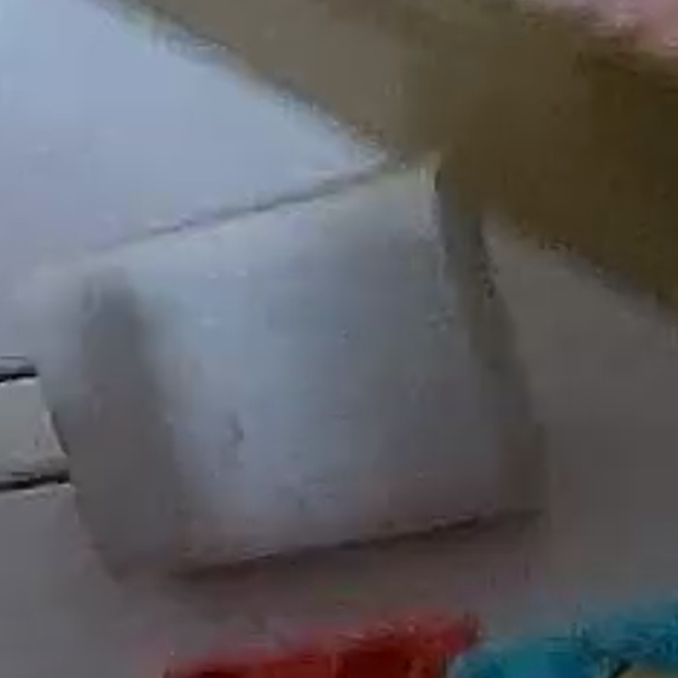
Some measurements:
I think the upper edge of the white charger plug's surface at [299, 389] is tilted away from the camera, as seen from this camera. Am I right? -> no
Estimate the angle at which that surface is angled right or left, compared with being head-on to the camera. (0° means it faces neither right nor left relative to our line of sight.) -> left by 14°
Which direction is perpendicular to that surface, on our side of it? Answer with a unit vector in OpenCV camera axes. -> (-0.21, 0.33, -0.92)
